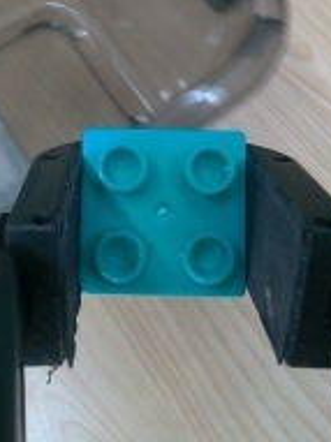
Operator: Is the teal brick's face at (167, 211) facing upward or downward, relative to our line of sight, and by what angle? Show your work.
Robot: Normal (right, down, forward): x=0.09, y=0.06, z=-0.99
Result: 3° downward
